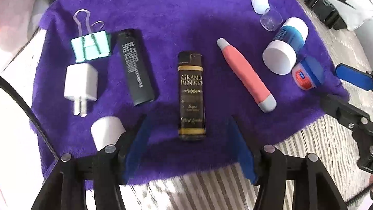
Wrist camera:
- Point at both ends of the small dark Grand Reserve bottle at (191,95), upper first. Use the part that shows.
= (191,51) and (191,140)
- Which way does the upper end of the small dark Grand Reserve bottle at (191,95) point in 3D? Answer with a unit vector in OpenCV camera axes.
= [0.01, -0.98, 0.18]
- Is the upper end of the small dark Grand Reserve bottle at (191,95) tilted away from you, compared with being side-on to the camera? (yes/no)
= Yes.
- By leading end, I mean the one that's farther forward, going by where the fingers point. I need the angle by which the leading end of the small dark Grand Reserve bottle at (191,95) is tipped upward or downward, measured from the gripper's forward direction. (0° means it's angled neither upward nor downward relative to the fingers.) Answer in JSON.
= {"direction": "up", "degrees": 55}
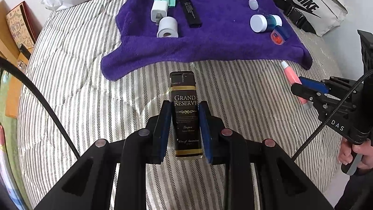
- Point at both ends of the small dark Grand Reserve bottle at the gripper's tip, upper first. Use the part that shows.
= (182,71) and (189,159)
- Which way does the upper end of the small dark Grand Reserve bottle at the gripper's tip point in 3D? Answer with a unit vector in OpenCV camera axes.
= [-0.07, -0.98, 0.21]
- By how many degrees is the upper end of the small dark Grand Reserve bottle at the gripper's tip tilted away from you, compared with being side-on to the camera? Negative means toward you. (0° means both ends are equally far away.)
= 9
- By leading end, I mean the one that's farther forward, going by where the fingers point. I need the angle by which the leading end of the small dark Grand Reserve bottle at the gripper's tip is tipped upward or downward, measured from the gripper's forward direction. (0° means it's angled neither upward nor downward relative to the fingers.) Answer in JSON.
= {"direction": "up", "degrees": 48}
